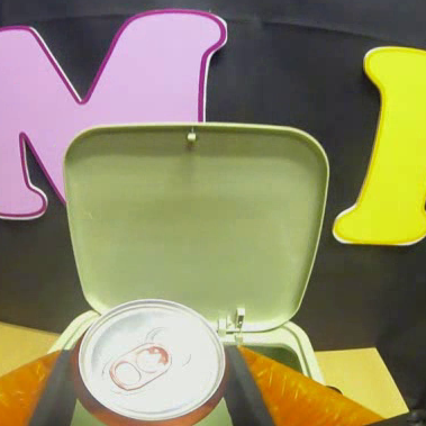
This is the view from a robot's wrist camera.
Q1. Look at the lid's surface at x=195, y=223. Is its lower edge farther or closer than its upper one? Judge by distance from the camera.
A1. farther

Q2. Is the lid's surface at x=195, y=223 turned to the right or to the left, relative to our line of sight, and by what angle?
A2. left by 7 degrees

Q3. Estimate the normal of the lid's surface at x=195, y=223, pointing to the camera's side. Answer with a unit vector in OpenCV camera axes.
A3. [-0.06, 0.44, -0.90]

